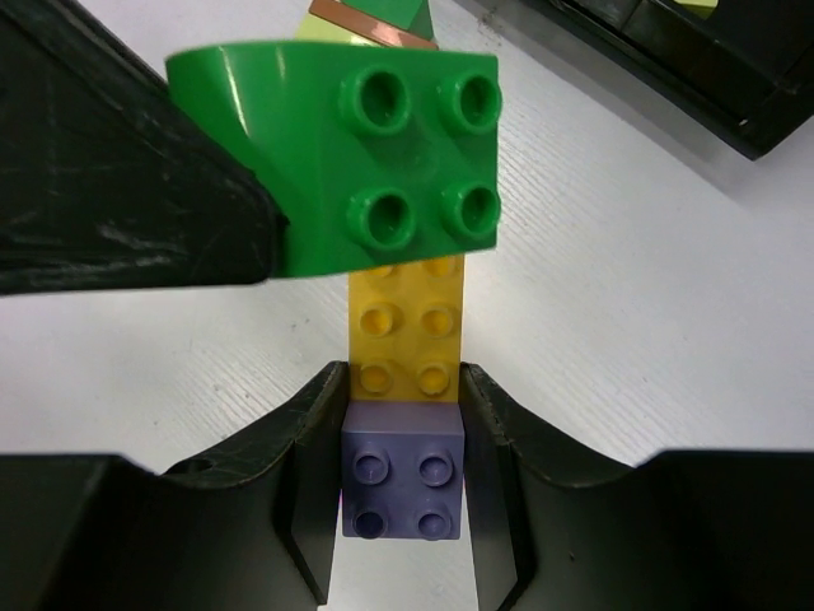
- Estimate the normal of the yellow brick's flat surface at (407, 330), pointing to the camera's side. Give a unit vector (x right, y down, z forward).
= (0.00, 0.16, -0.99)
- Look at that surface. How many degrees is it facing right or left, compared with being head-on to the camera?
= 0°.
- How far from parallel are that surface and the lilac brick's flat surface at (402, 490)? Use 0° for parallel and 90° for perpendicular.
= 1°.
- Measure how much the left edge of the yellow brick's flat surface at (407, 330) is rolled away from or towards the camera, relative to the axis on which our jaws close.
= 1° towards.
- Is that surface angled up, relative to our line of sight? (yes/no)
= No.
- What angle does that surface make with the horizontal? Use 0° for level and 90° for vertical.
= 15°.
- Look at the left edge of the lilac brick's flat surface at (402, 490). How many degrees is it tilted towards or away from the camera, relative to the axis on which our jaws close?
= 0°.
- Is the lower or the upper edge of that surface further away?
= Lower.
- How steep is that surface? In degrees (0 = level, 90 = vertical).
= 16°.
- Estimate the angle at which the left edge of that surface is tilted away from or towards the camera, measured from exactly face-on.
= 1° away.
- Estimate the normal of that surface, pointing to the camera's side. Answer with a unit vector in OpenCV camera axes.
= (0.00, 0.18, -0.98)
